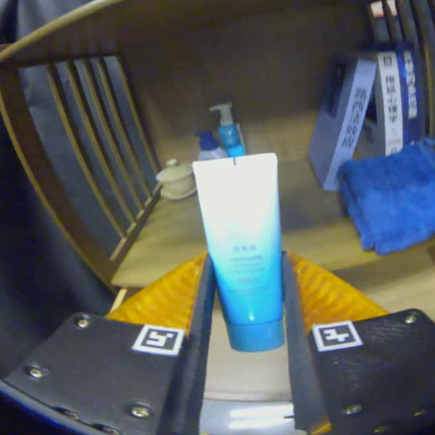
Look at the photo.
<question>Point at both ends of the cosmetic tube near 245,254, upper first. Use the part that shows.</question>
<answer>234,156 and 258,351</answer>
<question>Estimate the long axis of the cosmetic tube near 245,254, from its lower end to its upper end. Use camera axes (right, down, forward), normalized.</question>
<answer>x=-0.10, y=-0.97, z=-0.22</answer>
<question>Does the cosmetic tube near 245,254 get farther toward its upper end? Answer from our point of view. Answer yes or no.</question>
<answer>no</answer>
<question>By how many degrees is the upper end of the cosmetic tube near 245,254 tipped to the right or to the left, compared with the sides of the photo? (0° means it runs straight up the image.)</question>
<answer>to the left by 7 degrees</answer>
